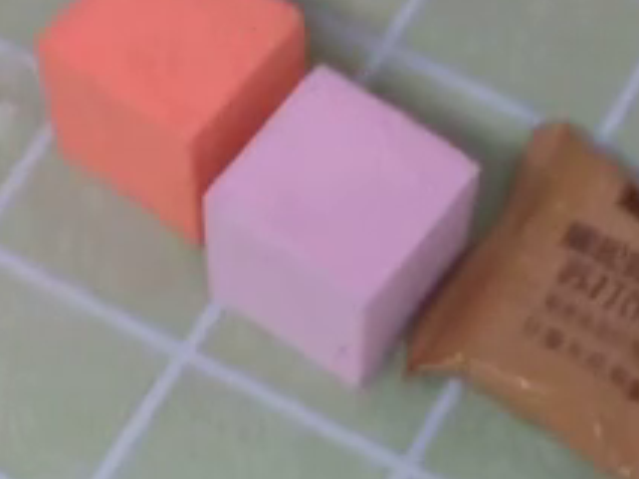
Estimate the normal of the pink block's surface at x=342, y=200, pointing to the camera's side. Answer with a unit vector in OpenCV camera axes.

x=0.01, y=-0.51, z=-0.86

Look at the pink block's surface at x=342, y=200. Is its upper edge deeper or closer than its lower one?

Deeper

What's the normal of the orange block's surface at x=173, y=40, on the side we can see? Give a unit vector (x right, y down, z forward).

x=-0.02, y=-0.49, z=-0.87

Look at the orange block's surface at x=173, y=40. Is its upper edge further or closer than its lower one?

Further

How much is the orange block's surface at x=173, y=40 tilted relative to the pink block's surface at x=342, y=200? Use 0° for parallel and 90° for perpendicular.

2°

